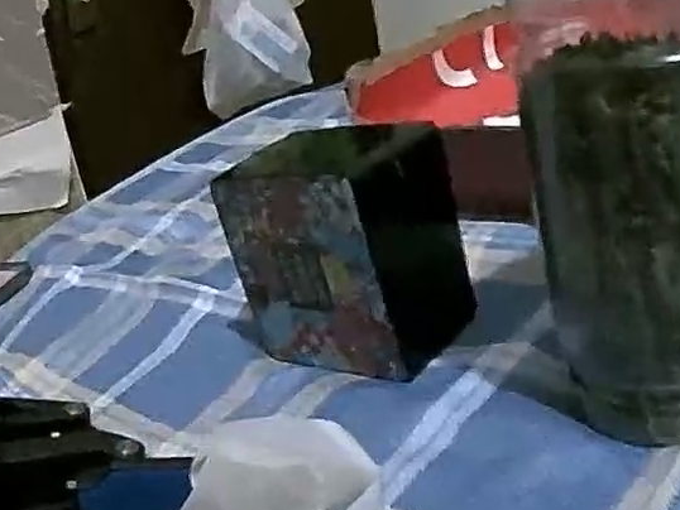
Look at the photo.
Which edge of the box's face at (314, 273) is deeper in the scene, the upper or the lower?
the lower edge

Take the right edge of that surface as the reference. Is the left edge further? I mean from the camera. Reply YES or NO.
YES

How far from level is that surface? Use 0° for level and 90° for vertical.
89°

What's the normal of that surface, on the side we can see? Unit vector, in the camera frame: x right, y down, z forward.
x=-0.65, y=0.45, z=-0.61

